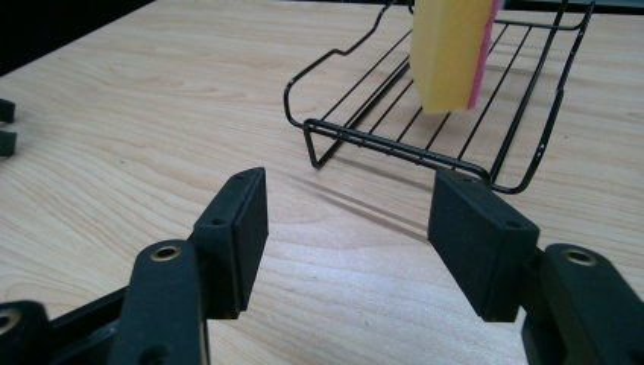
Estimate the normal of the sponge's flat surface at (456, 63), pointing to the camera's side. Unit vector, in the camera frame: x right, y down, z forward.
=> x=-0.12, y=0.72, z=-0.68
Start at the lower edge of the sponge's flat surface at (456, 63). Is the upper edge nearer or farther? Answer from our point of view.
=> Nearer
